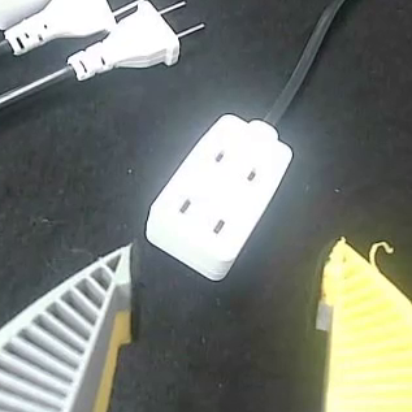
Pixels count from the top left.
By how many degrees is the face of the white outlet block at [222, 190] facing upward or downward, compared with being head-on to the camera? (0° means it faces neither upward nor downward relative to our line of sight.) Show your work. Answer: Normal (right, down, forward): x=0.14, y=-0.43, z=-0.89
Result: up by 28 degrees
